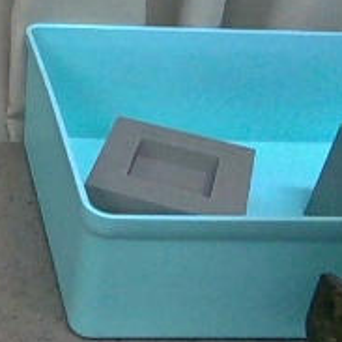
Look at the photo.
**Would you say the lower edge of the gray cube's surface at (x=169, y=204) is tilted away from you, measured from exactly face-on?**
No

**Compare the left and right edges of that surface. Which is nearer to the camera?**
Left

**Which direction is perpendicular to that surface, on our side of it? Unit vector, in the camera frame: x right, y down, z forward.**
[0.24, -0.83, -0.51]

